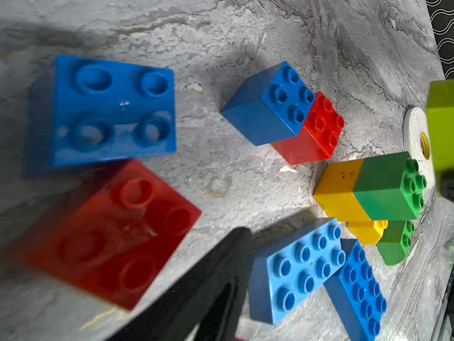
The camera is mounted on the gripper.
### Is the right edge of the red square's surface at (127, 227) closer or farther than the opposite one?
farther

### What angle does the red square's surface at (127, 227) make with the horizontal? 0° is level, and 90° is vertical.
3°

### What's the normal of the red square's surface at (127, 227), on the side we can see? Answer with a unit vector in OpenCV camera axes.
(0.53, -0.12, -0.84)

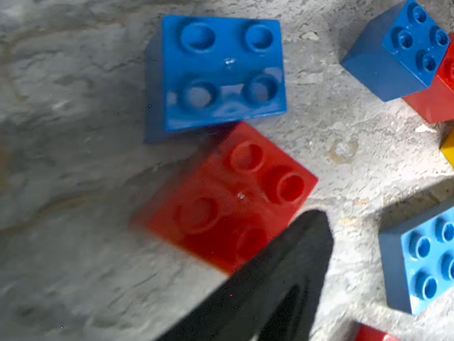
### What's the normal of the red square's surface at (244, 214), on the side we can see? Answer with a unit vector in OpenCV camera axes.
(0.22, -0.08, -0.97)

